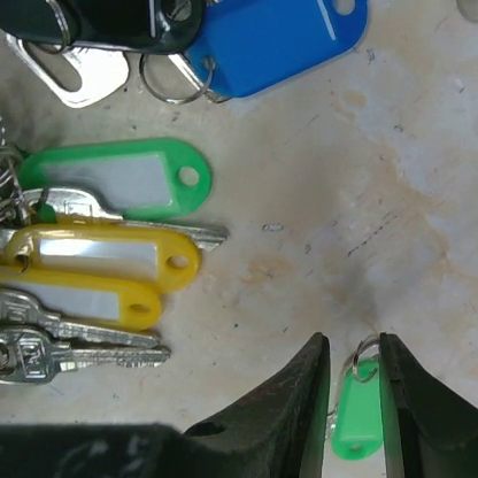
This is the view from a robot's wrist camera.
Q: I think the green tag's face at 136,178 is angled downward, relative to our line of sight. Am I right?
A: yep
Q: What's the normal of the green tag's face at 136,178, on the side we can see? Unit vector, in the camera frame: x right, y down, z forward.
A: (-0.03, 0.39, -0.92)
